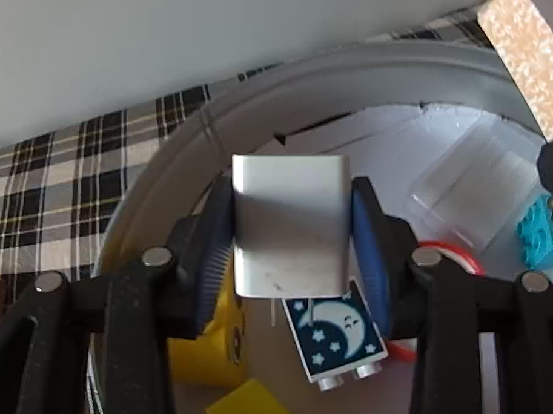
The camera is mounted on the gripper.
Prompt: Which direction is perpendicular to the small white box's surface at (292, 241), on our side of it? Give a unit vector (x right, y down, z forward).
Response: (-0.07, 0.30, -0.95)

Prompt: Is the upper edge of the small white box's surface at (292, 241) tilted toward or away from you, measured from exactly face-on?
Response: toward me

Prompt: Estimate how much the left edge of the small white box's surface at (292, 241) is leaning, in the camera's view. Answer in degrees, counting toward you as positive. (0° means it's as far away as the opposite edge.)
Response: -1

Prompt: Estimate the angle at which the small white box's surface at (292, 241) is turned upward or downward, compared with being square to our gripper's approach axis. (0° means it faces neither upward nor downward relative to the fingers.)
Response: upward by 15°

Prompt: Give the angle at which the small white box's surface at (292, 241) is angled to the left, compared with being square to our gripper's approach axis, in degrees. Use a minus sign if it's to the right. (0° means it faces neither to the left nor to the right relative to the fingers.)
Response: 2

